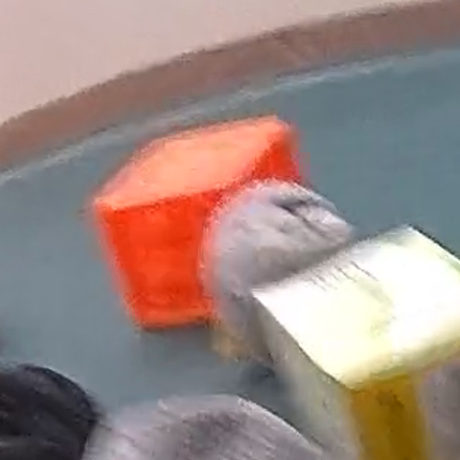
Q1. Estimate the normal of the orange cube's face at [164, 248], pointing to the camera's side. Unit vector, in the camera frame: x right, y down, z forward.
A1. [-0.35, 0.44, -0.83]

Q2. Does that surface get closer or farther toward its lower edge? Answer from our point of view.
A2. farther

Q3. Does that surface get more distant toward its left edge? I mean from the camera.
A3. yes

